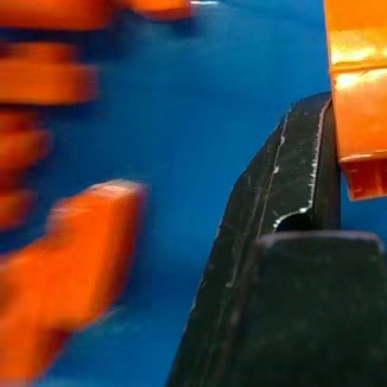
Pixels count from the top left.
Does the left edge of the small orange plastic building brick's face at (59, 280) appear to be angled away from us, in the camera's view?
yes

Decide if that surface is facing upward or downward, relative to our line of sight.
down

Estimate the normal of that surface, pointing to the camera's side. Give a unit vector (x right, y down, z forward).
[-0.30, 0.15, -0.94]

